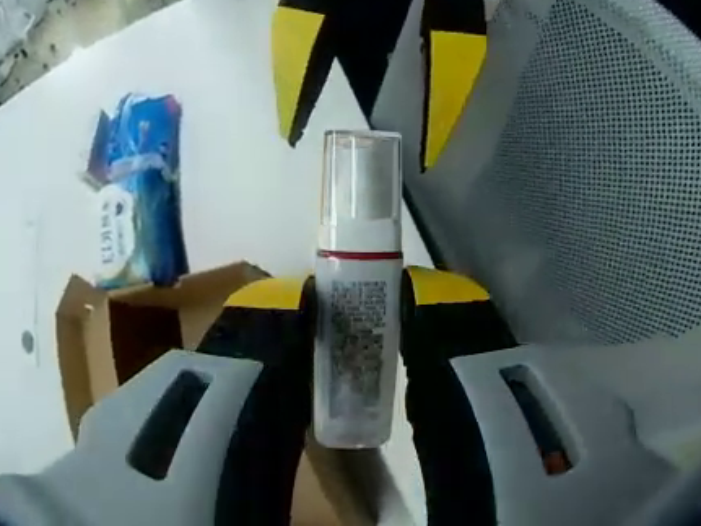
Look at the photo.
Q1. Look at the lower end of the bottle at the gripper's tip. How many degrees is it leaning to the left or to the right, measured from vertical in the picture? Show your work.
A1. Ends: lower x=351, y=448; upper x=361, y=131
Result: Left by 2 degrees

